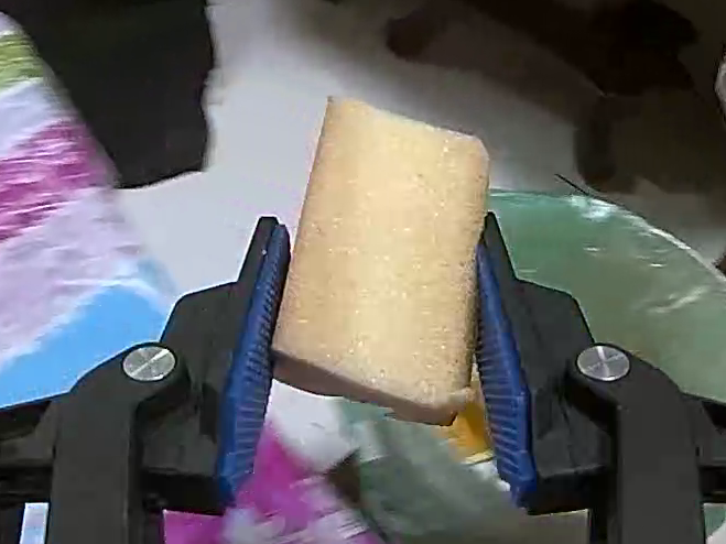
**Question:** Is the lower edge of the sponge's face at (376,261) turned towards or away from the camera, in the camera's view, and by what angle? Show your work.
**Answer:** Normal (right, down, forward): (0.15, -0.34, -0.93)
Result: 21 degrees towards the camera

